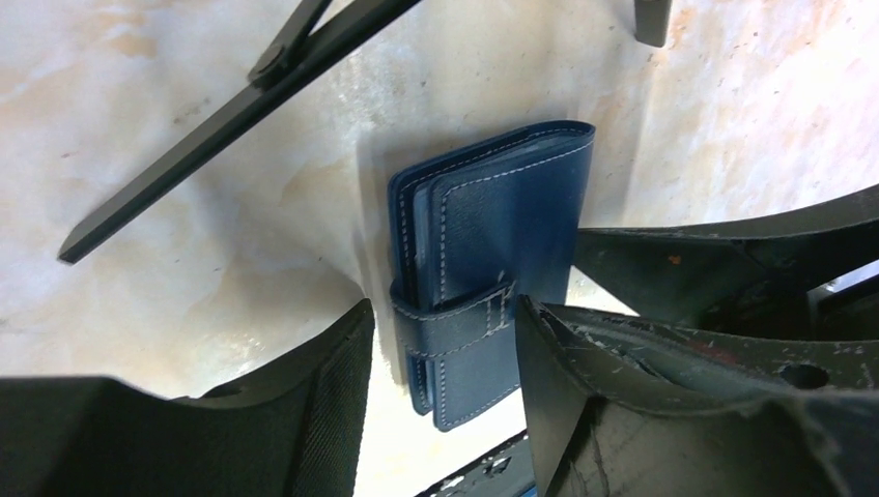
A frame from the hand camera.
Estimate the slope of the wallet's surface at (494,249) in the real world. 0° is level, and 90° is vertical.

4 degrees.

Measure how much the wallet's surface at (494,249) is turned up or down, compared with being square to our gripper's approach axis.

21 degrees up.

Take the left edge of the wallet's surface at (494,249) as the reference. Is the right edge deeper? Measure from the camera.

Yes.

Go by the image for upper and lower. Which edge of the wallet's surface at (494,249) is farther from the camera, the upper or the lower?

Lower.

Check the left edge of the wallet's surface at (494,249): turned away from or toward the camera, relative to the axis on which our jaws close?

Toward.

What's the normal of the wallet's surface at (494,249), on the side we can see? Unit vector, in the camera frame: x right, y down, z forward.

(0.57, 0.40, -0.72)

